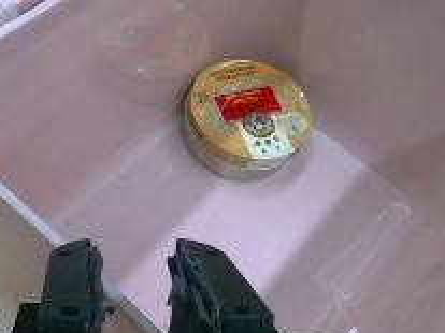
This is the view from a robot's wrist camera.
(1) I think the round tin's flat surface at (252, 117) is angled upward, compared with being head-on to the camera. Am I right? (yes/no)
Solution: yes
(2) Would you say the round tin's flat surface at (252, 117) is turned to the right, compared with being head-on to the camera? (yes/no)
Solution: yes
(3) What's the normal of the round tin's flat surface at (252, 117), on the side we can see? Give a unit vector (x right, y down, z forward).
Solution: x=0.28, y=-0.51, z=-0.81
